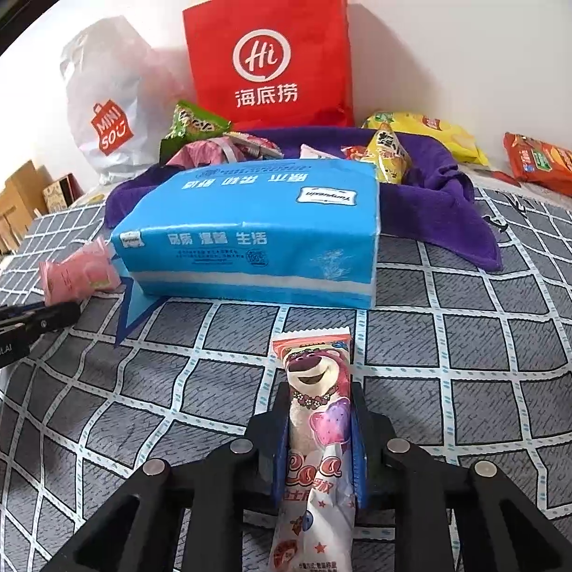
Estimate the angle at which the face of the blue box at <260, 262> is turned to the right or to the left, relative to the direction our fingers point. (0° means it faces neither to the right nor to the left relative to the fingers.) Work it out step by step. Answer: Normal (right, down, forward): [-0.24, 0.70, -0.67]
Fingers: [0.11, -0.15, 0.98]
Result: 12 degrees to the left
